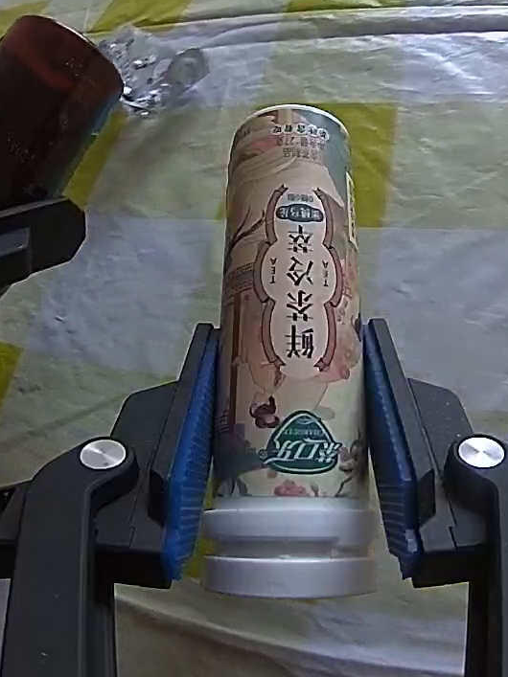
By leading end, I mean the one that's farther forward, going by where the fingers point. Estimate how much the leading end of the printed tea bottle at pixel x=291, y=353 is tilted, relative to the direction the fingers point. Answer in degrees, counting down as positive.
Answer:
-41
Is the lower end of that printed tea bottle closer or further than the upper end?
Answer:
closer
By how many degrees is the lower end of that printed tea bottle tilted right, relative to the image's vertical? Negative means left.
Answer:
0
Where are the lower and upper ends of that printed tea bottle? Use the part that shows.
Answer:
x=292, y=597 and x=290, y=105
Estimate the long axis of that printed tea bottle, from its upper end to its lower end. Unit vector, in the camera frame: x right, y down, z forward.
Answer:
[-0.03, 0.93, -0.35]
